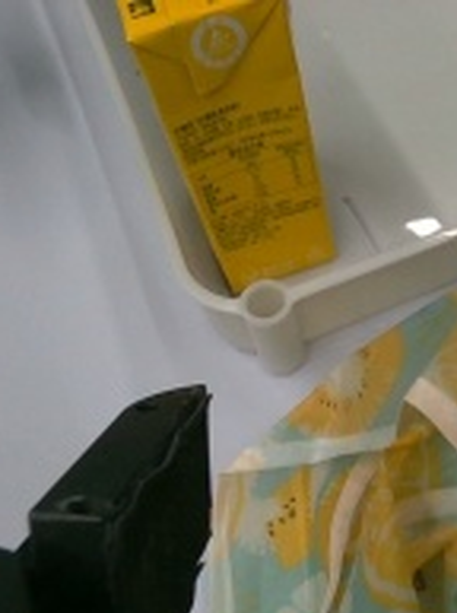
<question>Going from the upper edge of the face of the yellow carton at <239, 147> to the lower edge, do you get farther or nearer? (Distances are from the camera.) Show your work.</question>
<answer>Normal (right, down, forward): [0.26, 0.74, -0.62]
Result: Farther.</answer>
